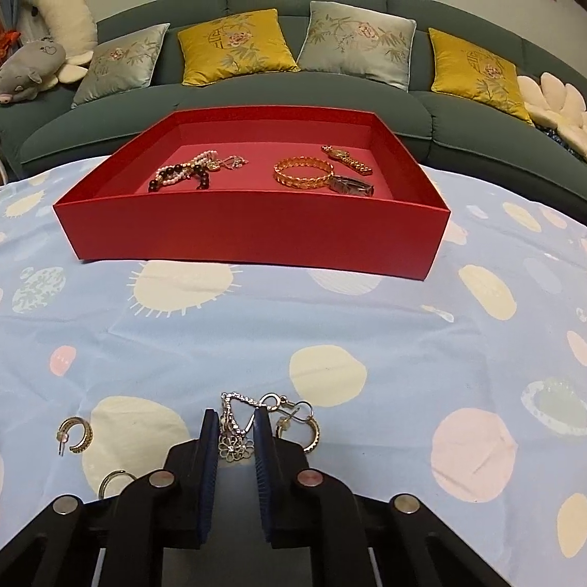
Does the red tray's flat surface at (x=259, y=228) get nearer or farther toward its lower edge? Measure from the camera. Farther
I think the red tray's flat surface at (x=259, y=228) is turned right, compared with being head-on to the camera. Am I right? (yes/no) No
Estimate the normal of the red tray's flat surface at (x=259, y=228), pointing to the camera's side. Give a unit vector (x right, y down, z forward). [-0.08, 0.71, -0.70]
